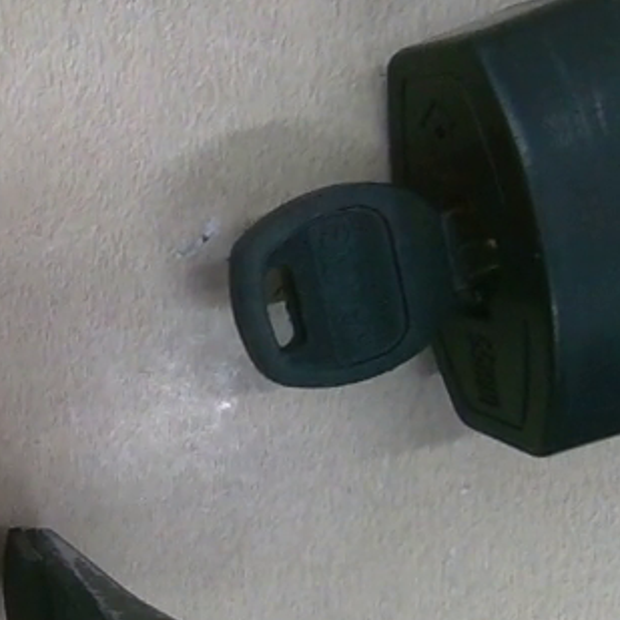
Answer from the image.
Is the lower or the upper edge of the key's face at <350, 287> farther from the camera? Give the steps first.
Normal (right, down, forward): [0.36, 0.20, -0.91]
Result: The lower edge

